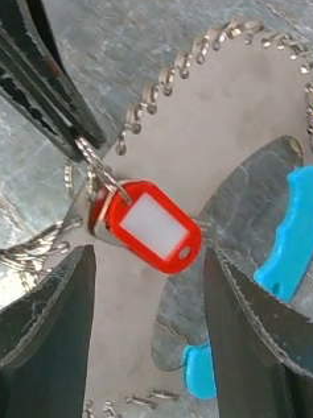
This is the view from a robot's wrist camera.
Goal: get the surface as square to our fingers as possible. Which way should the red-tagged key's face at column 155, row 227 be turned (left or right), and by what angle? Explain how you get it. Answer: Normal (right, down, forward): x=0.50, y=0.34, z=-0.80
Fingers: x=-0.01, y=-0.79, z=0.62
Result: Turn it left by 33 deg.
